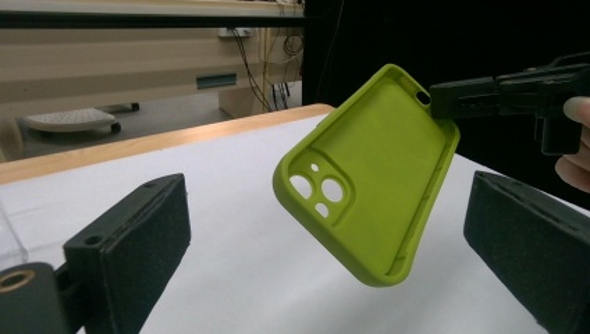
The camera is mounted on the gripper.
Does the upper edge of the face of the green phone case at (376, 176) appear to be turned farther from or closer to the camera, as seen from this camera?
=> Farther.
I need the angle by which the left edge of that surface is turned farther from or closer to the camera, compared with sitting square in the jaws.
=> Closer by 26 degrees.
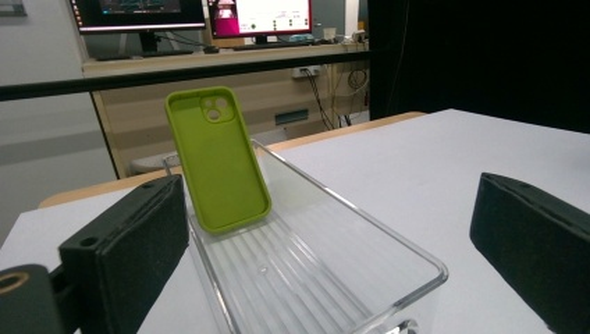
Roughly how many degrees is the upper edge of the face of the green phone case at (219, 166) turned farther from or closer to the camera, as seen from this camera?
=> Farther by 17 degrees.
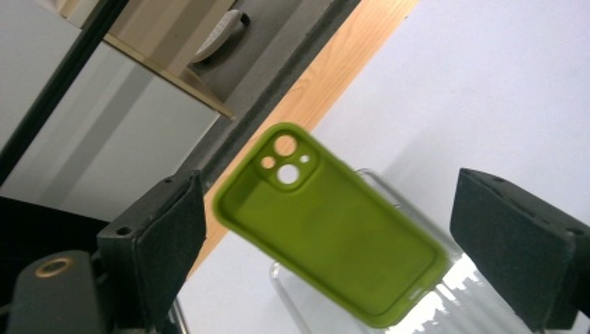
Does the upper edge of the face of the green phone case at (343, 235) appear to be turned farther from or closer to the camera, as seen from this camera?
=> Closer.
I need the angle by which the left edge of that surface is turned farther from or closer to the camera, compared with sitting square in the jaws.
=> Closer by 4 degrees.
